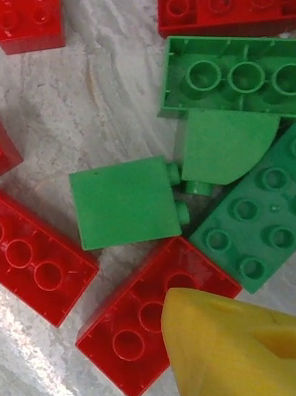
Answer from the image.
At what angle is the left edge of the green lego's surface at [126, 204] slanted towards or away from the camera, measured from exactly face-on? 2 degrees towards the camera.
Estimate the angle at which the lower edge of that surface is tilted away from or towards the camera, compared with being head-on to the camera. 2 degrees away from the camera.
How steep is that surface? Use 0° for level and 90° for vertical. 1 degree.
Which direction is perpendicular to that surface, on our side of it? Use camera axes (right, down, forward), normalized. x=0.09, y=0.02, z=-1.00
